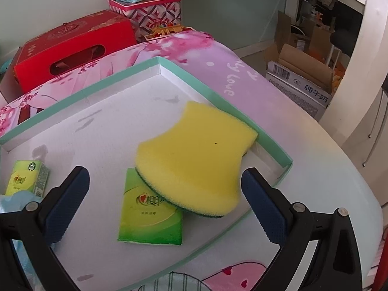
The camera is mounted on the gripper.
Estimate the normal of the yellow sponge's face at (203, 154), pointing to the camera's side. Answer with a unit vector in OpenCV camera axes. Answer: x=0.21, y=-0.62, z=-0.76
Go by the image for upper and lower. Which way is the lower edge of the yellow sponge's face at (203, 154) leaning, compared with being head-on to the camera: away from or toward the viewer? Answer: Toward.
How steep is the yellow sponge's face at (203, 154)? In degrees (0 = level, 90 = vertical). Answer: 11 deg.
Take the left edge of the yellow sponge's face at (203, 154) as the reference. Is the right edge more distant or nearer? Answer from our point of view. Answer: More distant.
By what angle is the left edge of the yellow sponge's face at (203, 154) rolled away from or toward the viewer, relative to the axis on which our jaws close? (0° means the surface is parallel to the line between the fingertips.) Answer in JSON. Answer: {"direction": "toward", "degrees": 5}
